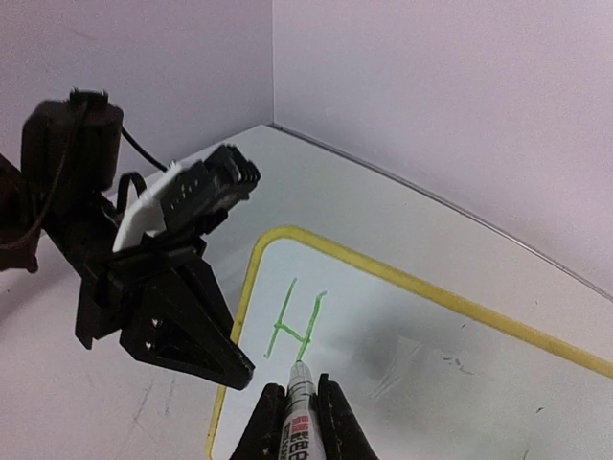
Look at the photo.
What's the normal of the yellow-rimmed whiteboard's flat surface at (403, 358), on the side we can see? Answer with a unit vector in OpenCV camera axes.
[-0.43, 0.11, -0.90]
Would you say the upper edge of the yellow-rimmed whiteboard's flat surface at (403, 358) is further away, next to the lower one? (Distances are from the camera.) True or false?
False
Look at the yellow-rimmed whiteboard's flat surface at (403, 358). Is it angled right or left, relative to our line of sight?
Left
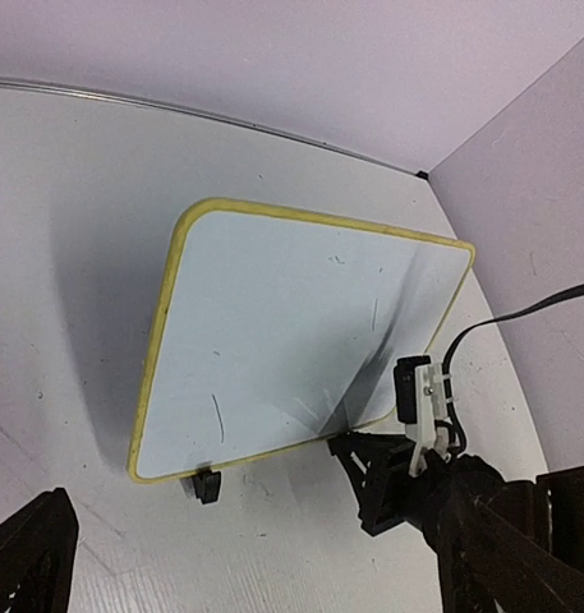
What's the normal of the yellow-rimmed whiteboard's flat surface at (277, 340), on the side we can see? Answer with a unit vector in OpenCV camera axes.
[0.56, 0.53, -0.64]
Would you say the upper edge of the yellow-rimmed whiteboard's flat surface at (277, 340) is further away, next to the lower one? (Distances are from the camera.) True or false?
False
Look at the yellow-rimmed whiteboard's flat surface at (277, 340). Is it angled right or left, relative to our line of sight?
Right
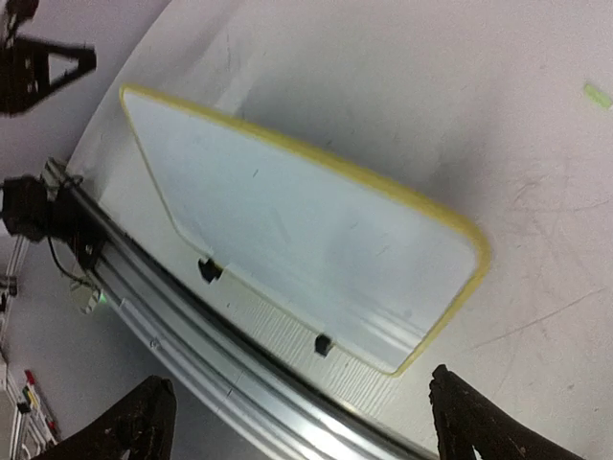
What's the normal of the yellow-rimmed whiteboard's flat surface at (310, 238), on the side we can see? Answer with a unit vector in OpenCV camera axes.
[-0.58, 0.64, -0.50]
